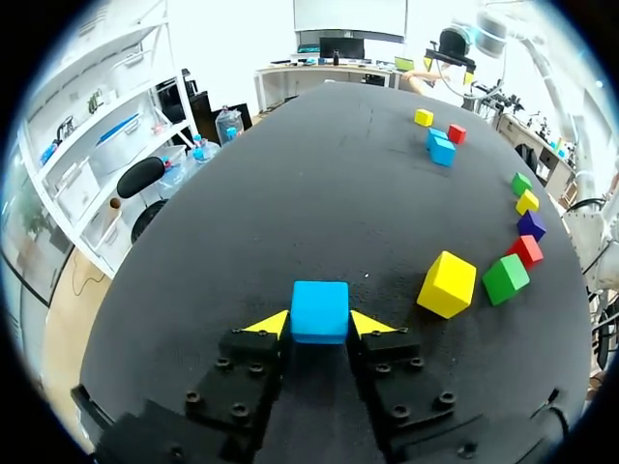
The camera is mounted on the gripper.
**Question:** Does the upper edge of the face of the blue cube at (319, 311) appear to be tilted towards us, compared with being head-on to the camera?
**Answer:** no

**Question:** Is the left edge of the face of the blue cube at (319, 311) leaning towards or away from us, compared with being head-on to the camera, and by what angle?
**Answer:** 2 degrees away

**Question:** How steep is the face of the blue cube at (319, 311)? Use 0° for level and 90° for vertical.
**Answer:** 4 degrees

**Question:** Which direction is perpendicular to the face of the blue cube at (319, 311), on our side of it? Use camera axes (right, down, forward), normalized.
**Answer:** [-0.07, -0.68, -0.73]

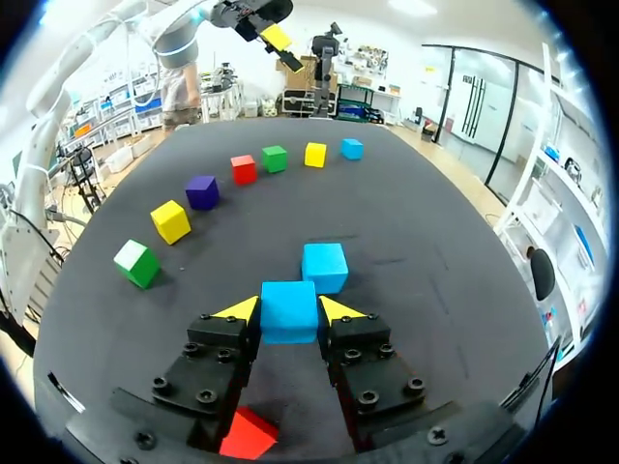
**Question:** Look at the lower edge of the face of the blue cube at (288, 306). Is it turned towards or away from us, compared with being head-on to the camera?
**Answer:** towards

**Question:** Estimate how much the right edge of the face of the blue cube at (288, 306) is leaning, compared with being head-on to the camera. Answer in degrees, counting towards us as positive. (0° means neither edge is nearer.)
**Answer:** 0

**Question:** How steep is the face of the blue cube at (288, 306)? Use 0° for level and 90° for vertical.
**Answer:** 4 degrees

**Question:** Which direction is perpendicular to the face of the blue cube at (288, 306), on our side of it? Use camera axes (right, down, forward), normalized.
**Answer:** [0.08, -0.76, -0.65]

